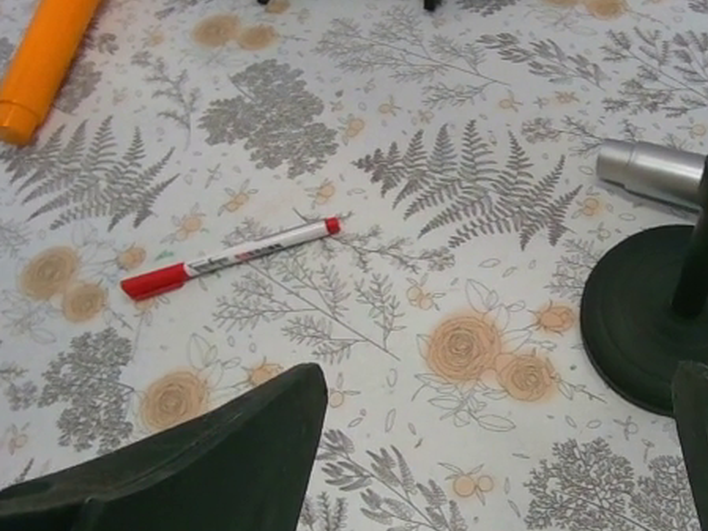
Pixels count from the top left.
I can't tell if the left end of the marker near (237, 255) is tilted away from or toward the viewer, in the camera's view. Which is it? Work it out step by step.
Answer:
Ends: left (124, 292); right (338, 222)
Axis, right to left (right, down, forward): [-0.93, 0.32, 0.16]
Result: away
